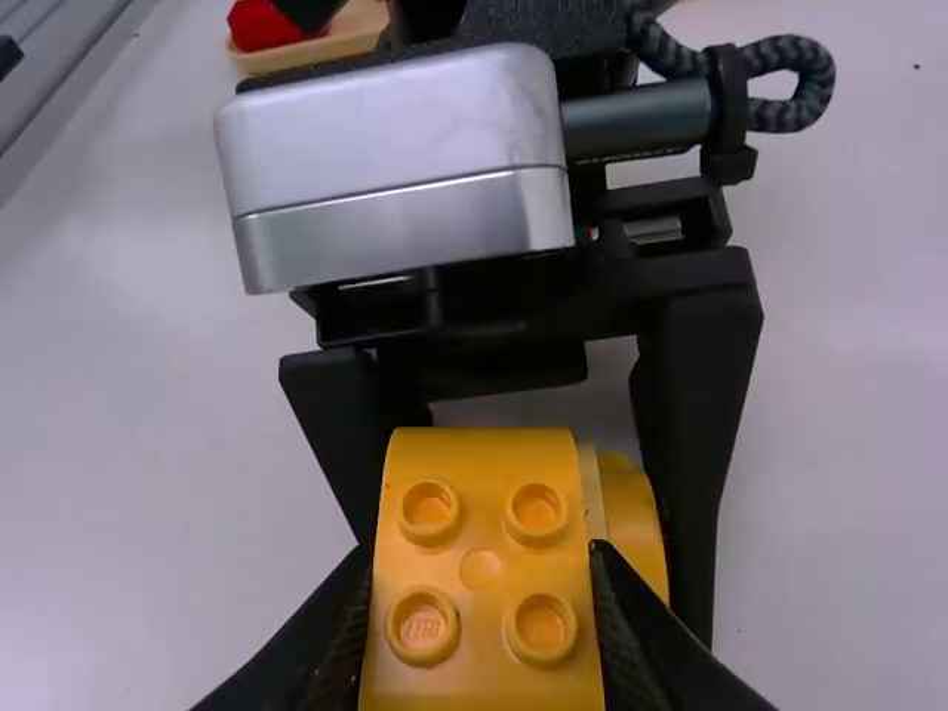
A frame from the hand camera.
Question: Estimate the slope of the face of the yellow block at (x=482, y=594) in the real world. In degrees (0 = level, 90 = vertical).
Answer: 9 deg

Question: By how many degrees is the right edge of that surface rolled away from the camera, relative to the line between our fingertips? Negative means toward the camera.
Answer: -1

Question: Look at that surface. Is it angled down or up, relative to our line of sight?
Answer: up

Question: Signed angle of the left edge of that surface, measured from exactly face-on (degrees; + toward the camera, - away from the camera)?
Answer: -2

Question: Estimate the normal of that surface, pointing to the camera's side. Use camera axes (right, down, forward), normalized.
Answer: (-0.04, -0.54, -0.84)

